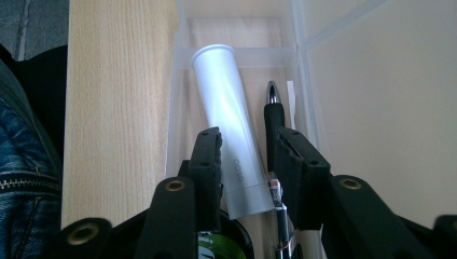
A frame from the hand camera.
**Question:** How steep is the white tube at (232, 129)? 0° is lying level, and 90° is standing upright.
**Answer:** 6°.

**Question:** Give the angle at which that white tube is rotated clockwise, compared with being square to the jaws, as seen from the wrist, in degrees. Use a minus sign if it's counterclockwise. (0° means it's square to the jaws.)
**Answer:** -16

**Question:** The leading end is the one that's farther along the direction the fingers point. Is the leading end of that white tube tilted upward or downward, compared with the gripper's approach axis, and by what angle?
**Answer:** Up by 61°.

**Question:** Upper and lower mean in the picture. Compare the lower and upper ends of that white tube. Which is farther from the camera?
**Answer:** Upper.

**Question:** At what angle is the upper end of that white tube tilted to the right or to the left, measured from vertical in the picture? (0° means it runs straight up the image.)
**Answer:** Left by 14°.

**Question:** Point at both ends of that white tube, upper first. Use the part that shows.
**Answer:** (210, 46) and (253, 214)

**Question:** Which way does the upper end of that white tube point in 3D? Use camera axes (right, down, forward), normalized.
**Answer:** (-0.24, -0.95, 0.18)

